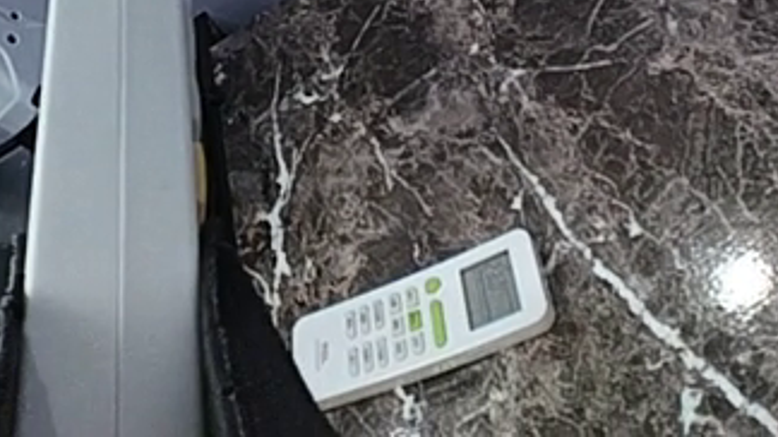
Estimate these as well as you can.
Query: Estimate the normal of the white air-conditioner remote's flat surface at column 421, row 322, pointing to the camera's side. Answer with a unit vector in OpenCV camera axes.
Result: (-0.46, -0.47, -0.75)
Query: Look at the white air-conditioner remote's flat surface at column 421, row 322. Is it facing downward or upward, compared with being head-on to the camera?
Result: up
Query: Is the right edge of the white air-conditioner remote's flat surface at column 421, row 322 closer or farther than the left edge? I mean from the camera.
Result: closer
